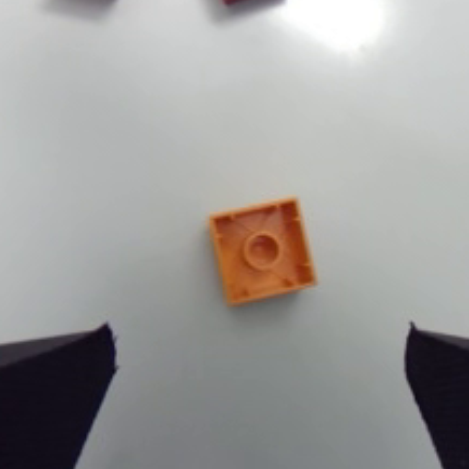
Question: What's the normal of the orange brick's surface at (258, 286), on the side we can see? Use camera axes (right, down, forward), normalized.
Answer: (0.08, 0.00, -1.00)

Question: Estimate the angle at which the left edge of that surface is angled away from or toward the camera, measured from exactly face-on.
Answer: 7° toward.

